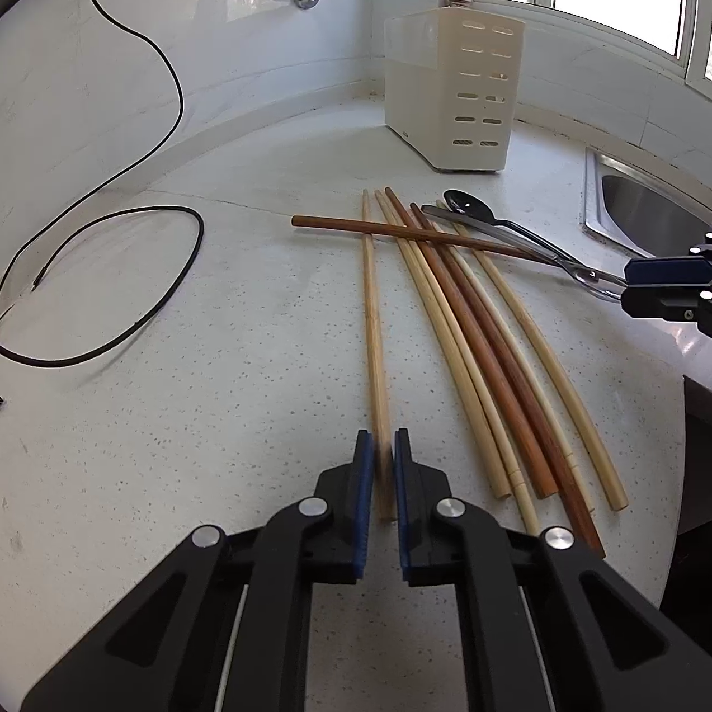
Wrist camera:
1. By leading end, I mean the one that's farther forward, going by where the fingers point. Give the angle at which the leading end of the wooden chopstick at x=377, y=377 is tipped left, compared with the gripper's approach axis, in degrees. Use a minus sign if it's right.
5
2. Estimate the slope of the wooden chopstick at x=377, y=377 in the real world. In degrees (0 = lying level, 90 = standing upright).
1°
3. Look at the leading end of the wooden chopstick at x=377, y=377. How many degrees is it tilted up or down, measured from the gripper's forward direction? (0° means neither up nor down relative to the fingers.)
up by 37°
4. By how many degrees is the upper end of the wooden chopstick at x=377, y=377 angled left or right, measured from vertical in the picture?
left by 4°
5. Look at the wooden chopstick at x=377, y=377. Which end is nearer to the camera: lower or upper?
lower
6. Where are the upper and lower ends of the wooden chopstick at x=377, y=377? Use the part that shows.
x=367, y=233 and x=388, y=521
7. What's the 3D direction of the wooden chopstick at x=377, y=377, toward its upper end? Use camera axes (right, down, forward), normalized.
[-0.02, -0.78, 0.63]
